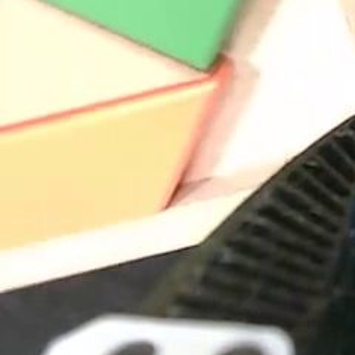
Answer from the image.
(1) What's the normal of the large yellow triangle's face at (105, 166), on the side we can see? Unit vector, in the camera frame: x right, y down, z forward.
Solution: x=-0.34, y=0.64, z=-0.69
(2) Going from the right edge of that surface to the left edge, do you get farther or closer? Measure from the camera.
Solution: Farther.
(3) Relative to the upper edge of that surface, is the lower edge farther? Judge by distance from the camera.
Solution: Yes.
